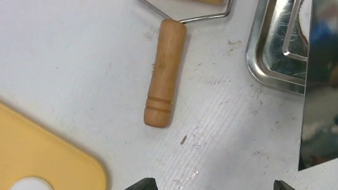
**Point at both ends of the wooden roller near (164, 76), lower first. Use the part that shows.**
(155, 127) and (175, 20)

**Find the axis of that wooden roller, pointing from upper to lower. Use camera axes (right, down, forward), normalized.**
x=-0.20, y=0.98, z=-0.06

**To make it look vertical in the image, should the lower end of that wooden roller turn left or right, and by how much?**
turn it right by 11°

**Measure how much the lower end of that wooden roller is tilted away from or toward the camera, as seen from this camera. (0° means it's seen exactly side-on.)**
toward by 7°

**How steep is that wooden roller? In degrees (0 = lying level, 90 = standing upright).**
3°

